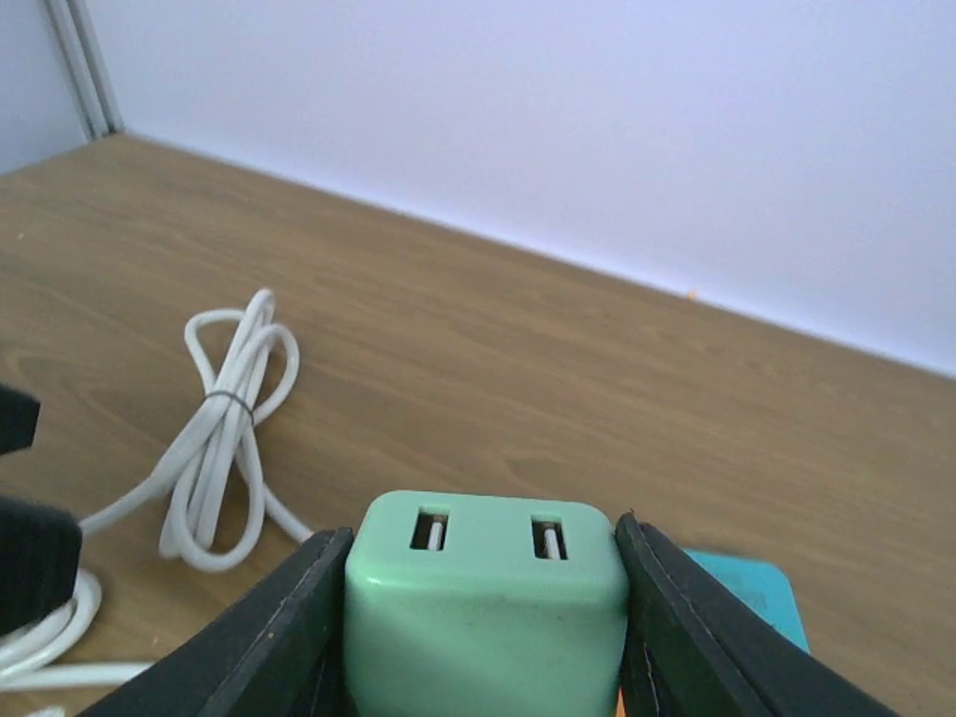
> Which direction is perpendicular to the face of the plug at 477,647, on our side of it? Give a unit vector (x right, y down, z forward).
x=-0.01, y=0.21, z=-0.98
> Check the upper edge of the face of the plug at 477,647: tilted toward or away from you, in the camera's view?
Toward me.
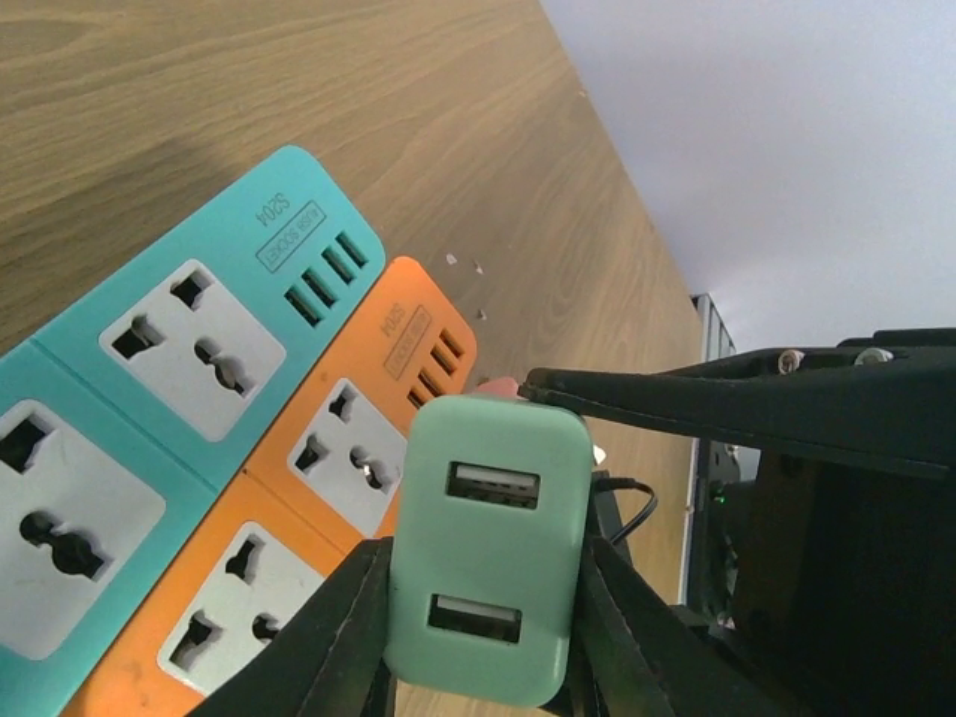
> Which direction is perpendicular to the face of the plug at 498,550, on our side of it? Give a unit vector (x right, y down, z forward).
x=-0.08, y=-0.12, z=-0.99
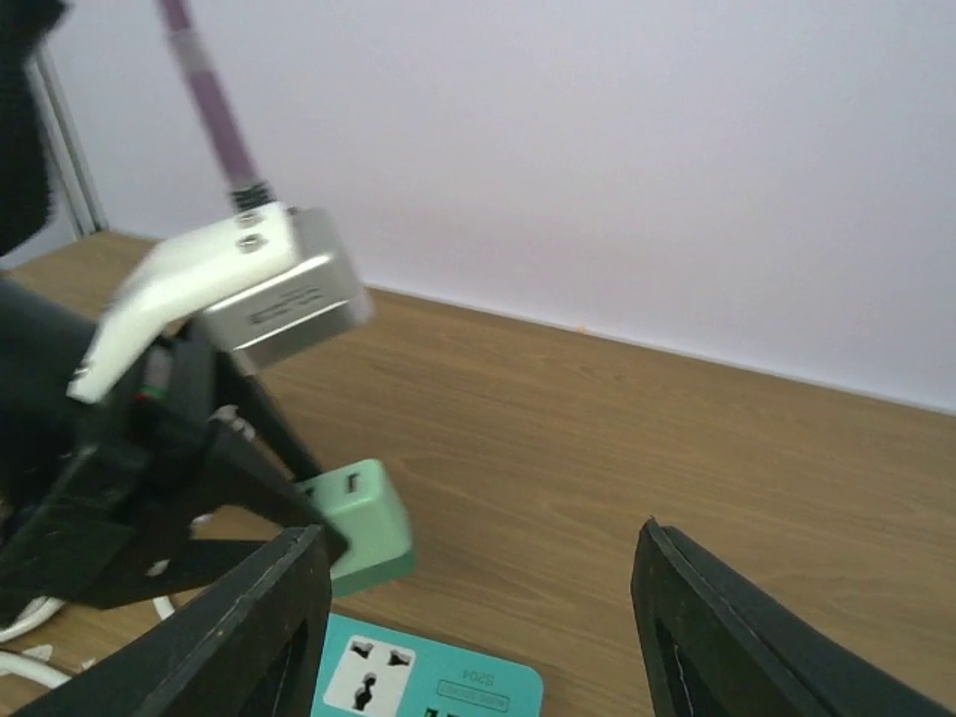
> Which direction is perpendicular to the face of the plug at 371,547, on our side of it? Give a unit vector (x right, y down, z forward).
x=0.22, y=0.43, z=-0.88
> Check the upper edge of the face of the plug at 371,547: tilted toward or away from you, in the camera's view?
Toward me.
